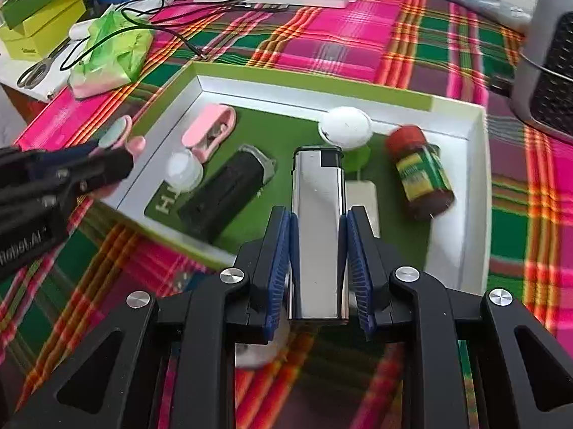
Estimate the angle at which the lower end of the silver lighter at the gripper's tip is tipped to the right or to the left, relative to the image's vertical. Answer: 1 deg to the right
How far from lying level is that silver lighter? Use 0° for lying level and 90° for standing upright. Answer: 8 deg
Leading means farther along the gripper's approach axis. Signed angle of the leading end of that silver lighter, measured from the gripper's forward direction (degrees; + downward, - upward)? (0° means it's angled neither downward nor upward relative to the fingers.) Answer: -41
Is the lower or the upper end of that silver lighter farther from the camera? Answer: the upper end
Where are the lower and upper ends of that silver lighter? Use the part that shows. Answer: (320, 324) and (318, 146)
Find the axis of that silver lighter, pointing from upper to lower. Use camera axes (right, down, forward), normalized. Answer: x=-0.04, y=0.94, z=-0.35
